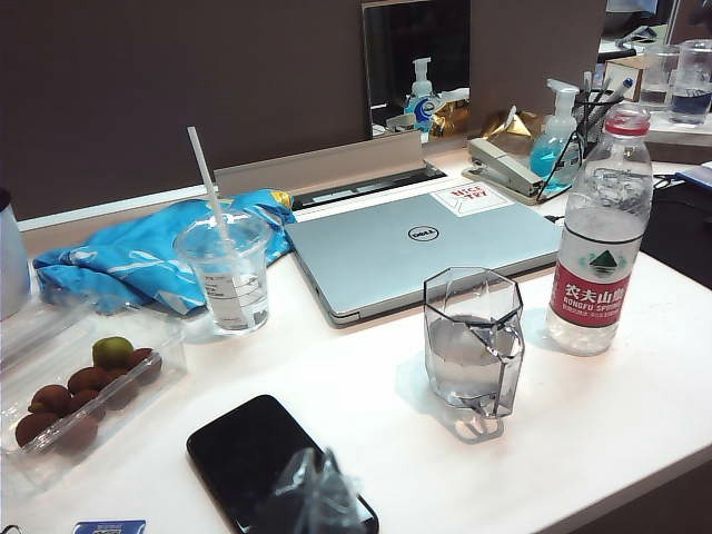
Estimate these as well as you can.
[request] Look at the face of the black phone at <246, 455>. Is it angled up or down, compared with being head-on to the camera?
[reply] up
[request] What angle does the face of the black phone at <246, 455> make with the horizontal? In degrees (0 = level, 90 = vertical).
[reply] 1 degree
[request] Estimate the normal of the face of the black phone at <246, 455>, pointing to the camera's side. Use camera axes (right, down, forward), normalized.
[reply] x=-0.06, y=-0.83, z=-0.55
